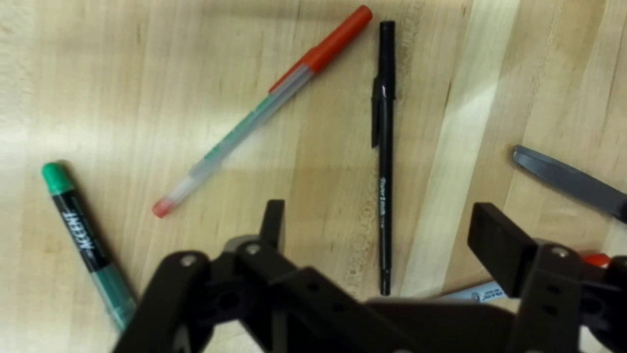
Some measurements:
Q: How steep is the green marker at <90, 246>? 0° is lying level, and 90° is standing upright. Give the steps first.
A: Ends: upper <46, 163>; lower <132, 326>
Axis, lower to upper (right, down, forward): [-0.35, -0.92, -0.19]
Up: [0.12, 0.18, -0.98]
Result: 2 deg
